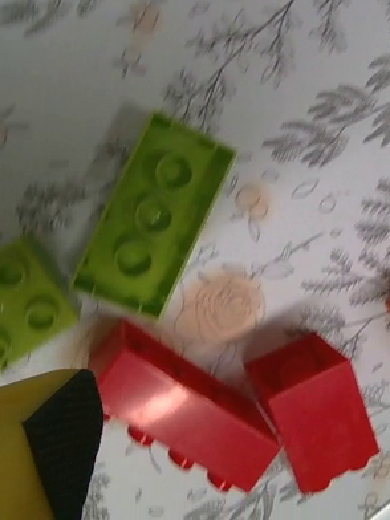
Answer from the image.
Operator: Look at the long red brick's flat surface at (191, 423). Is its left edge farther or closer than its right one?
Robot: closer
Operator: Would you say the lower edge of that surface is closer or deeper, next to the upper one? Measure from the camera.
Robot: deeper
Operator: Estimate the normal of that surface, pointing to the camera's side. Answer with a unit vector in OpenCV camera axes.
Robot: (0.14, 0.16, -0.98)
